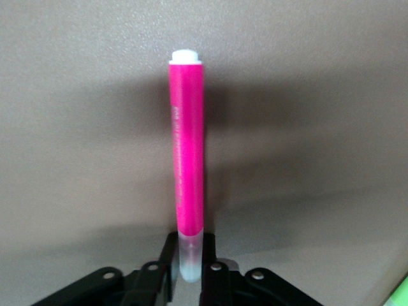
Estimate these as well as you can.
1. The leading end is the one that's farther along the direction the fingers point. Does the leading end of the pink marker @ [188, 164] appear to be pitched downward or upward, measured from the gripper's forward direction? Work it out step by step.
Ends: lower [191, 282]; upper [186, 50]
Axis, upper to lower (right, down, forward): [-0.01, 0.92, 0.39]
Fingers: [0.01, -0.08, 1.00]
Result: Downward
